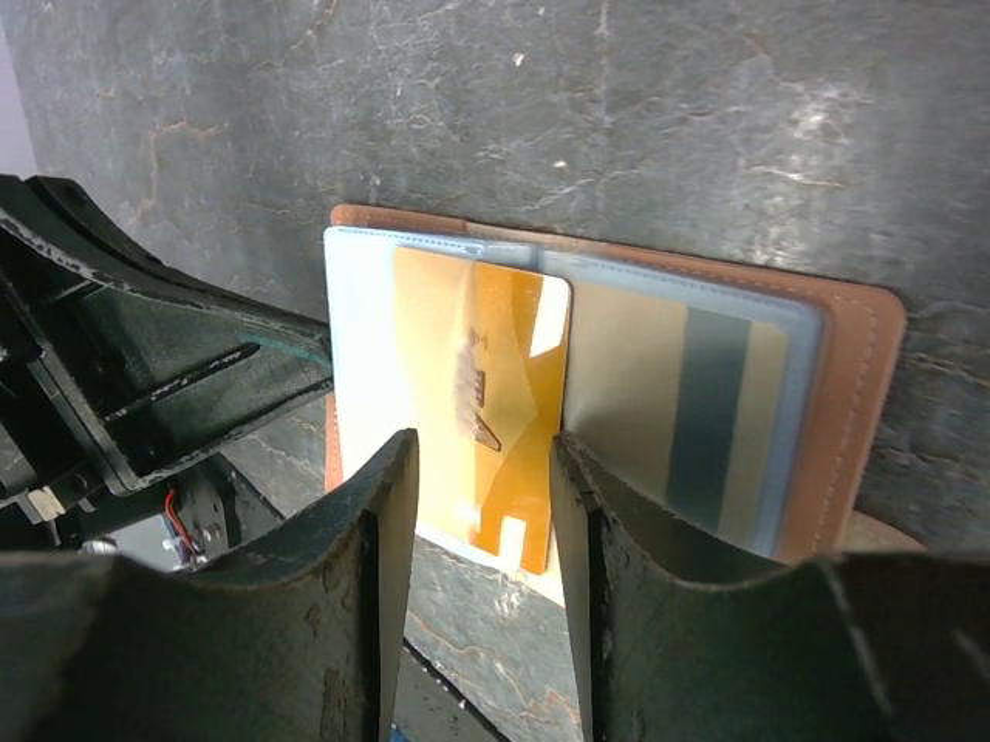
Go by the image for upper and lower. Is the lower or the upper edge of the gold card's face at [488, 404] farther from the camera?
The lower edge.
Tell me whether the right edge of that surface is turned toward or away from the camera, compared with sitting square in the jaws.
Toward the camera.
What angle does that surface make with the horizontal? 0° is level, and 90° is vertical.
8°.
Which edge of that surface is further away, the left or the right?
The left edge.
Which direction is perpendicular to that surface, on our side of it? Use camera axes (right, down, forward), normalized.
x=-0.58, y=0.28, z=-0.77
